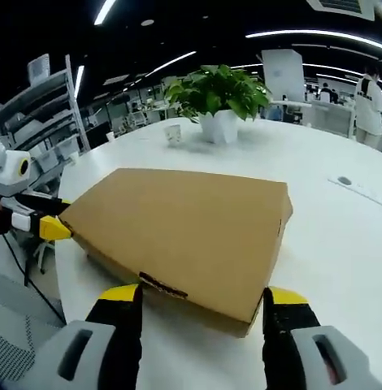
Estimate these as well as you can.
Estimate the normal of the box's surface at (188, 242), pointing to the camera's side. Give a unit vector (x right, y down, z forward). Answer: (-0.23, -0.81, -0.54)
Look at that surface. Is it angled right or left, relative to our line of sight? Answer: Left
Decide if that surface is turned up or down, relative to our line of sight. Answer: Up
